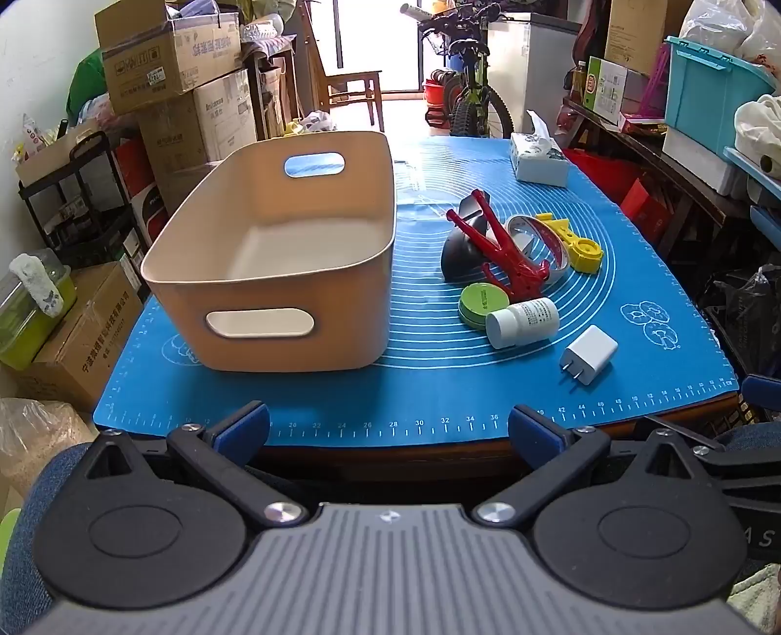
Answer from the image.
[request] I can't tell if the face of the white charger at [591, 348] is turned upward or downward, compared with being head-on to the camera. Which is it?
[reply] up
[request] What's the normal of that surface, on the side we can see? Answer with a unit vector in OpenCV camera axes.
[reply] [-0.05, -0.70, -0.71]
